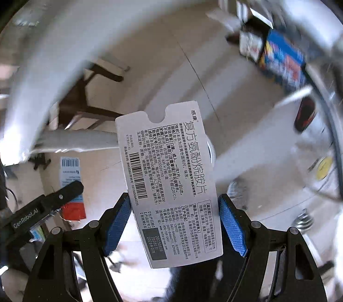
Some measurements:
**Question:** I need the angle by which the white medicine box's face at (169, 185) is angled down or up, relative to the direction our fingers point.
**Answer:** Up by 19 degrees.

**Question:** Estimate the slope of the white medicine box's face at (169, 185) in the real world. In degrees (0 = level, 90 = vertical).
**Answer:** 23 degrees.

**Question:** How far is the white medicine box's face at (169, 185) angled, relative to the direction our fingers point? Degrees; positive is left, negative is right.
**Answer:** -2

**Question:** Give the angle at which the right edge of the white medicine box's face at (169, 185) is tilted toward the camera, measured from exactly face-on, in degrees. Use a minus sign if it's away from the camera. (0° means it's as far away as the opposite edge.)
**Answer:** 0

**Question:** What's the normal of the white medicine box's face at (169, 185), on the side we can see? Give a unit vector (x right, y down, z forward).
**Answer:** x=0.02, y=-0.12, z=-0.99

